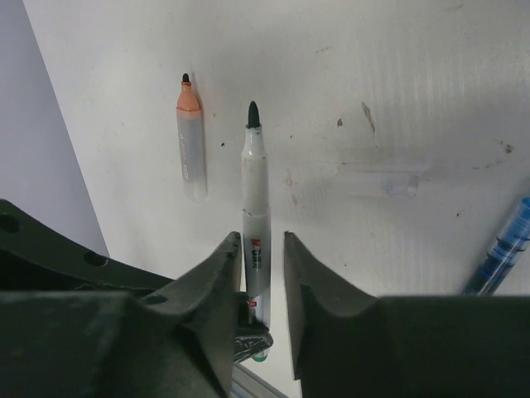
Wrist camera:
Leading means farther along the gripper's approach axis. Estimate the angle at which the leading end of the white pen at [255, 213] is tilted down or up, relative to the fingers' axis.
71° up

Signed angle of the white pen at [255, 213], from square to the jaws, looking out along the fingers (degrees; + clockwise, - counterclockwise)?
-1

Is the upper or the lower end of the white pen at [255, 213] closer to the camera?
The upper end

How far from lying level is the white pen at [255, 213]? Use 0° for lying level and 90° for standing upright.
4°

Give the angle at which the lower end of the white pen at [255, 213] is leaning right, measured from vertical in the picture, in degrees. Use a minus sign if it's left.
2

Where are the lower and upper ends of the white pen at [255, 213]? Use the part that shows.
[260, 328] and [251, 101]

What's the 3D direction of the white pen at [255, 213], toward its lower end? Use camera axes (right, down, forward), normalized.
x=0.02, y=0.86, z=0.51

